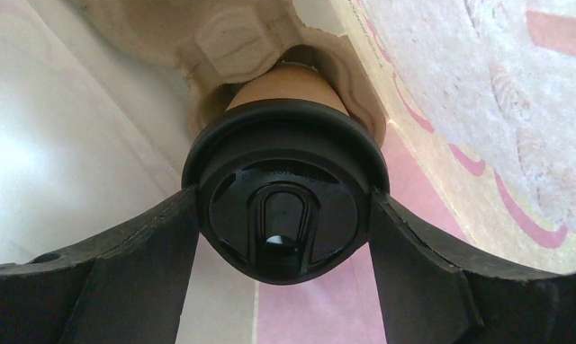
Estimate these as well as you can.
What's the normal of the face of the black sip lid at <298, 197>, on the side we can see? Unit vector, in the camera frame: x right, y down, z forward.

(-0.05, 0.50, -0.86)

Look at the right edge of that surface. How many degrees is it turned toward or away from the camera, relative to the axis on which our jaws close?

Toward by 2 deg

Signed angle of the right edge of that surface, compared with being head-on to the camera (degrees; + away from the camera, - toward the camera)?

-2

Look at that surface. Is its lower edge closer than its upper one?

No

